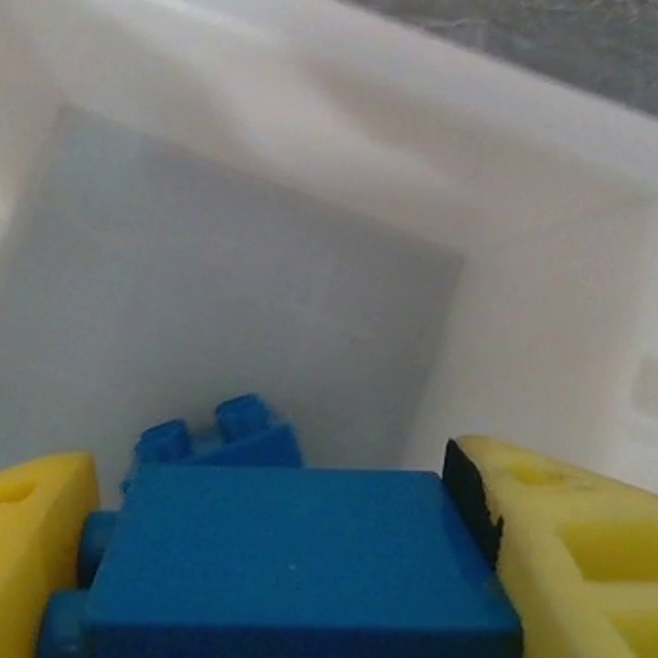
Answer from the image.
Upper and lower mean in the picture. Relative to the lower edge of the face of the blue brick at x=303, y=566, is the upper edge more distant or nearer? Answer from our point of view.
more distant

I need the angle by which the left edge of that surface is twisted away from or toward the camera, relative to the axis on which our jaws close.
5 deg toward the camera

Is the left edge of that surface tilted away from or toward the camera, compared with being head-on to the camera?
toward the camera

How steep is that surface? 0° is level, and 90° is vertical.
70 deg

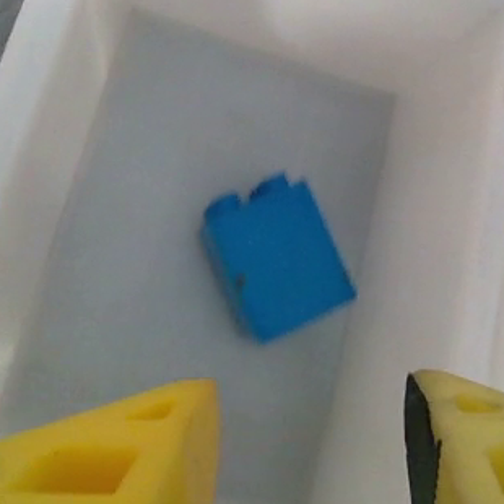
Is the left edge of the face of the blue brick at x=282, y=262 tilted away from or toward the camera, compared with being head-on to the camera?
toward the camera

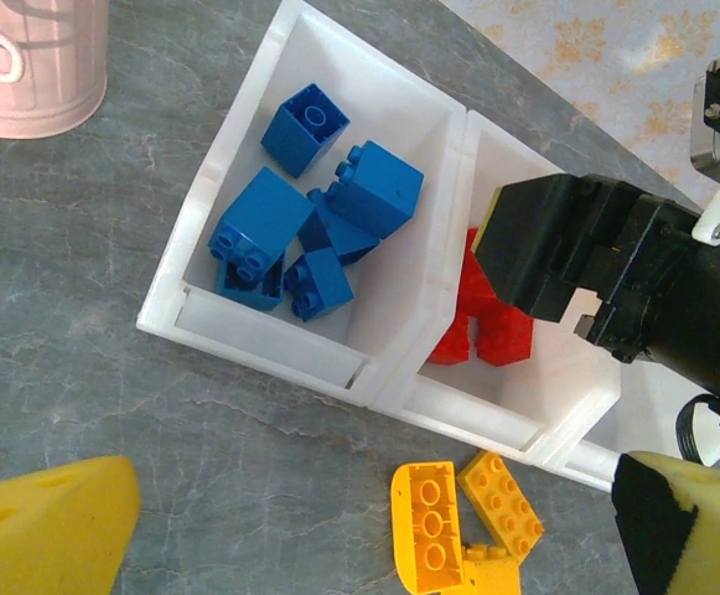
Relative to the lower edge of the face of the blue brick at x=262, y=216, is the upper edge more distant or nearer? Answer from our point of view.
more distant

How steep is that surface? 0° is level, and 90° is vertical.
1 deg

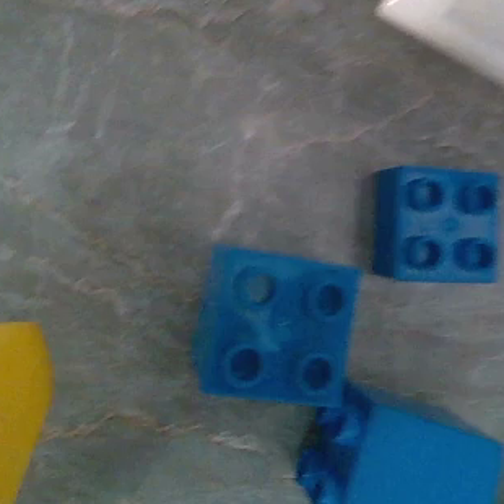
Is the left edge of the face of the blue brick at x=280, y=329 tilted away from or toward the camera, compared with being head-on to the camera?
toward the camera

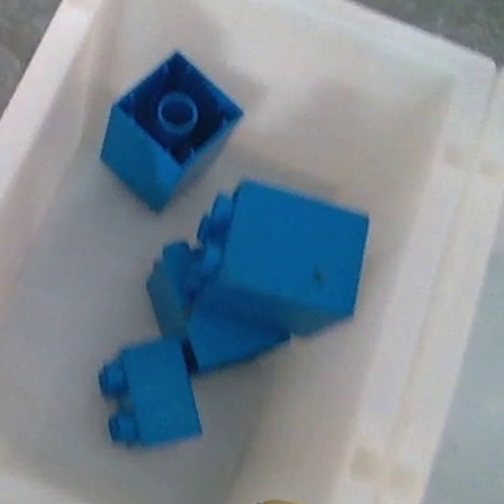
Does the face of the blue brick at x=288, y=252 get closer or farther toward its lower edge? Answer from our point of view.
closer

